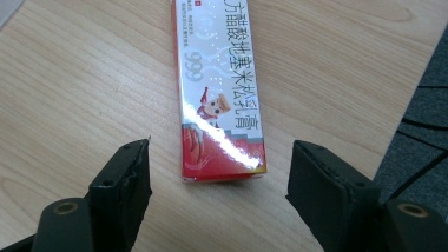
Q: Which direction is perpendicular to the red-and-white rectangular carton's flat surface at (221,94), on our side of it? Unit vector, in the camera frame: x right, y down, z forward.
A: [0.08, -0.26, -0.96]
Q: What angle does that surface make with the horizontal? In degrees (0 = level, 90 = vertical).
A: 2°
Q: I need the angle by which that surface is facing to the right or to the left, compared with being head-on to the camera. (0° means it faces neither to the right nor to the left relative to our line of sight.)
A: 4° to the right
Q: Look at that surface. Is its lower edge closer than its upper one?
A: yes
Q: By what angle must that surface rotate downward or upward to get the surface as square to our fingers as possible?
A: turn it 29° downward
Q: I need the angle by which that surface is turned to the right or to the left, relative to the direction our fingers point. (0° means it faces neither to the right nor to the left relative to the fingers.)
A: 2° to the left
